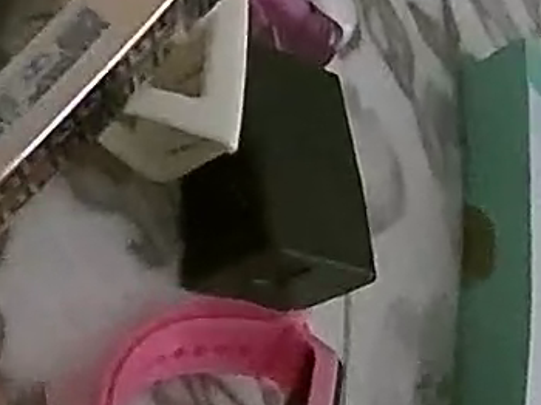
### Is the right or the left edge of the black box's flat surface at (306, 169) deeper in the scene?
the right edge

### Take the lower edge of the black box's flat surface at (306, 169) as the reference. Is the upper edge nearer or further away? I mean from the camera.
further away

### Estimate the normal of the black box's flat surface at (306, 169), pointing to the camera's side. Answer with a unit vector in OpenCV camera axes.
x=0.71, y=-0.33, z=-0.62

